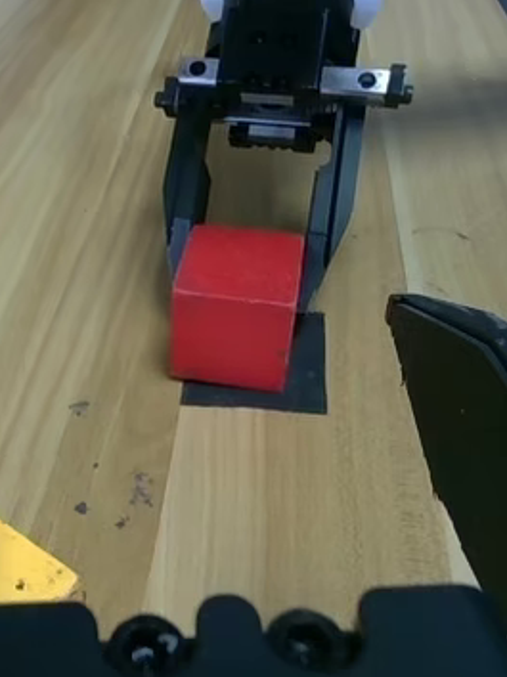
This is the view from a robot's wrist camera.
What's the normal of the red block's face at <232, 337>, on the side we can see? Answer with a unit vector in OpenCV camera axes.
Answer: (-0.15, 0.63, -0.76)
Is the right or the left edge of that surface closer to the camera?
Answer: Right
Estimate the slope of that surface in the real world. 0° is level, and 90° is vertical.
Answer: 88 degrees
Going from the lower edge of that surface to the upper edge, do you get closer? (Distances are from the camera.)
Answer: Yes
